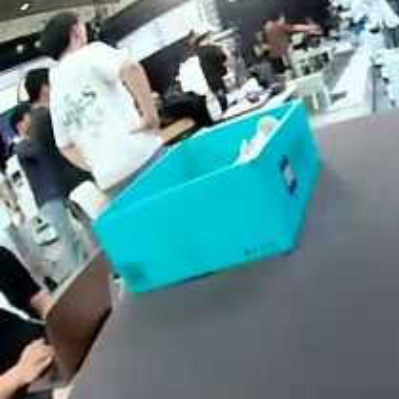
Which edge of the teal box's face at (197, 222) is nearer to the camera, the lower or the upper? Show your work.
Normal (right, down, forward): (-0.34, 0.45, -0.83)
Result: upper
